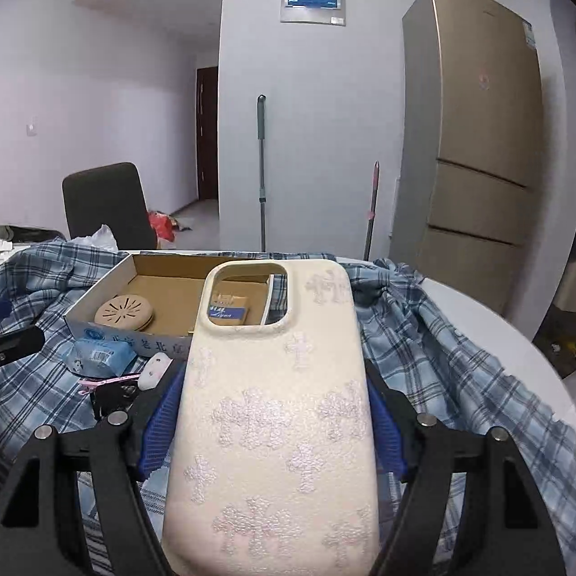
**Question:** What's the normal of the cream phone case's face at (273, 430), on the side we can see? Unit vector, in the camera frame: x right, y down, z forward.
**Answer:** [-0.03, -0.69, -0.73]

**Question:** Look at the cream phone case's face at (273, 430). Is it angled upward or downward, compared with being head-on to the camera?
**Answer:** Up

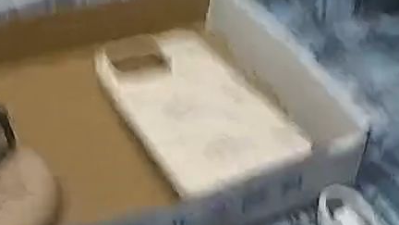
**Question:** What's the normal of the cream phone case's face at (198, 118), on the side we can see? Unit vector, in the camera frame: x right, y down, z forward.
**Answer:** [-0.02, -0.82, -0.57]

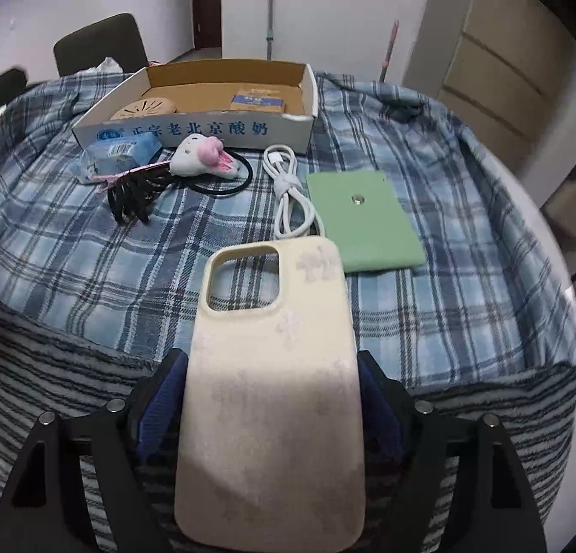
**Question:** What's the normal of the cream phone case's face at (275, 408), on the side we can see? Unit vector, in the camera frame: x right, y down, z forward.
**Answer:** [-0.09, -0.59, -0.81]

